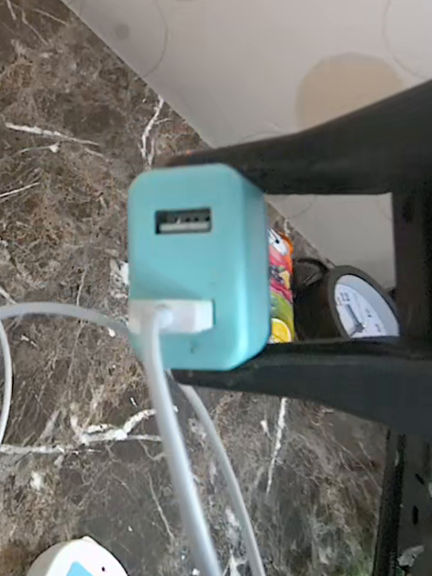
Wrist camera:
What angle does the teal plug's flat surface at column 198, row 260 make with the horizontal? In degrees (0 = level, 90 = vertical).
55 degrees
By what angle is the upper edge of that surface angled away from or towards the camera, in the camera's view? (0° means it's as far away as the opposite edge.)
away from the camera by 4 degrees
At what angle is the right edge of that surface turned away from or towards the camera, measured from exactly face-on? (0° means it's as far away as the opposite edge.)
towards the camera by 7 degrees
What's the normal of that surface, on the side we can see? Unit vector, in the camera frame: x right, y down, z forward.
[-0.10, -0.02, -0.99]
